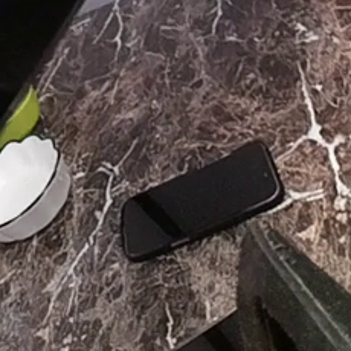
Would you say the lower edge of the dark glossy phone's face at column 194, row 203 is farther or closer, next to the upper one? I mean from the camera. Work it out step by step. Normal (right, down, forward): (-0.44, -0.59, -0.68)
Result: Closer.
